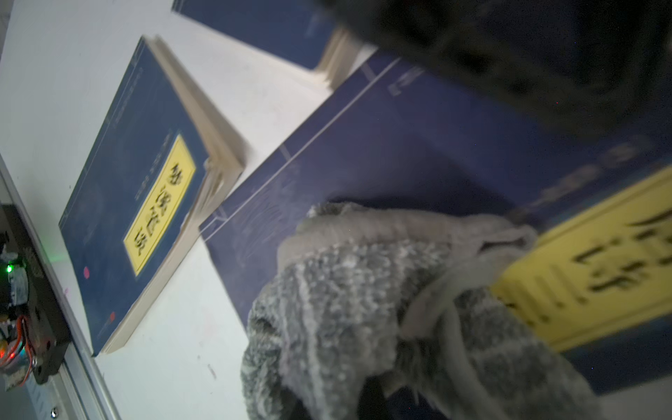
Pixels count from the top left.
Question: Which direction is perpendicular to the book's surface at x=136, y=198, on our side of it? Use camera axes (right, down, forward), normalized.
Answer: [-0.43, -0.02, -0.90]

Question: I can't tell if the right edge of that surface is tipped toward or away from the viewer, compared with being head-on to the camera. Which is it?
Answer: Toward.

